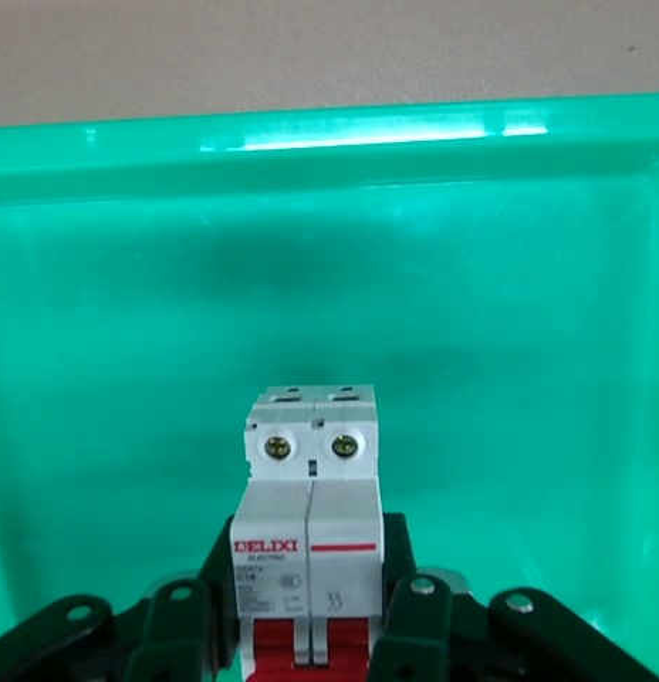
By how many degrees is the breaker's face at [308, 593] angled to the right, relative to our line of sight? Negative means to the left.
-7
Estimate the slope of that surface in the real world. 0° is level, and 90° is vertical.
11 degrees.
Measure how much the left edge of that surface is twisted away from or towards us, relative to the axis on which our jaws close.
3 degrees away from us.
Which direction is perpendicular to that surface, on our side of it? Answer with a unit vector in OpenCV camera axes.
(-0.08, 0.05, -1.00)
